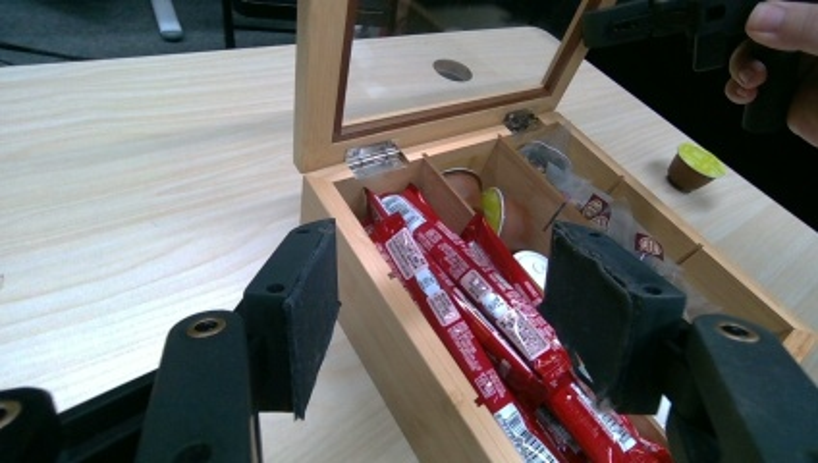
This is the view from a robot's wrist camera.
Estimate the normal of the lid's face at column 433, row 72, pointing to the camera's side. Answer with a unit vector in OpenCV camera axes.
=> (0.60, 0.47, -0.65)
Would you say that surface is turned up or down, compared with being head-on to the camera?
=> Down.
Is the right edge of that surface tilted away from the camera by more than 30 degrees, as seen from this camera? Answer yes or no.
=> Yes.
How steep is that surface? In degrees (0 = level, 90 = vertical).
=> 71 degrees.
